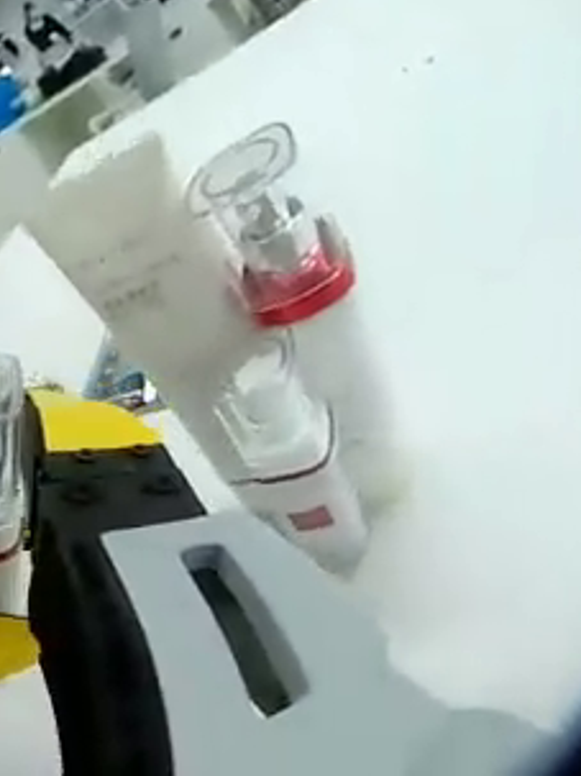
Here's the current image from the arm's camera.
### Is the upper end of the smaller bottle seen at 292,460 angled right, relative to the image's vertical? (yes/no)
No

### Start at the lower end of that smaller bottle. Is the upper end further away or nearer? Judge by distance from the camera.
Nearer

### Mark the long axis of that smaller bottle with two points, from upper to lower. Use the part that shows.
242,346 and 333,576

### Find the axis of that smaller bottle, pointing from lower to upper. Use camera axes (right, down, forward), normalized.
x=-0.34, y=-0.72, z=-0.60

